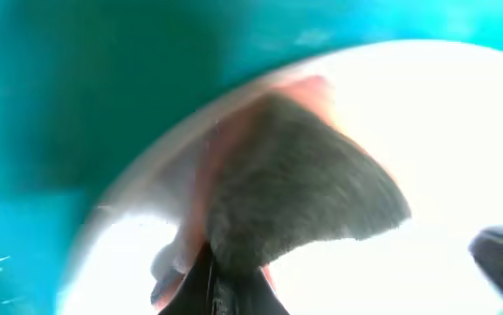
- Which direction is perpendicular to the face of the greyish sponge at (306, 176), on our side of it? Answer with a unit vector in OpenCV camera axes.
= (0.32, 0.25, -0.91)
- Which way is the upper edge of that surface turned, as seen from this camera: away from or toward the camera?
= Toward.
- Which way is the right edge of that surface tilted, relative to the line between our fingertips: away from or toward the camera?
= Away.
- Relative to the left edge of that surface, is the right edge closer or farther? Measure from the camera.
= Farther.
